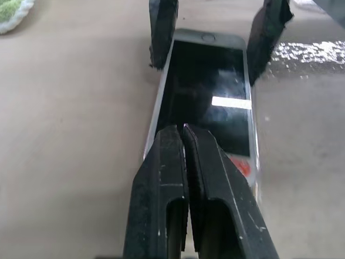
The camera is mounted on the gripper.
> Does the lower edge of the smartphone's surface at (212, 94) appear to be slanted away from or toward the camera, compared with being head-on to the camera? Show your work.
Normal (right, down, forward): [0.06, -0.56, -0.82]
Result: Toward.
